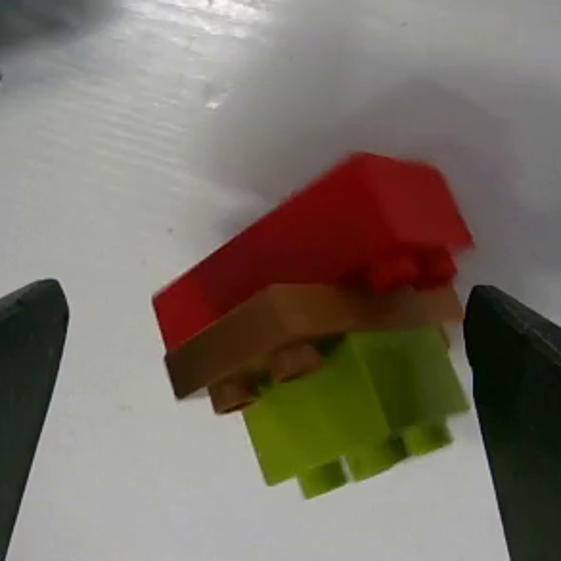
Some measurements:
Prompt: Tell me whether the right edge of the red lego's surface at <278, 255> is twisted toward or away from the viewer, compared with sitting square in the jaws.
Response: toward

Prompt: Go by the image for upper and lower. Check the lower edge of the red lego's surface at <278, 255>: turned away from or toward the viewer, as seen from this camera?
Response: toward

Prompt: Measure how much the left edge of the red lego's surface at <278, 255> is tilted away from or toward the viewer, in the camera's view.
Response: away by 36°

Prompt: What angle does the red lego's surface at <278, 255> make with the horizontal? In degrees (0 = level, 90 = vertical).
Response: 42°

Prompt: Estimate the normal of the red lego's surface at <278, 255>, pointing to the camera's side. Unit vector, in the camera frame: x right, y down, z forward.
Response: [-0.58, -0.09, -0.81]

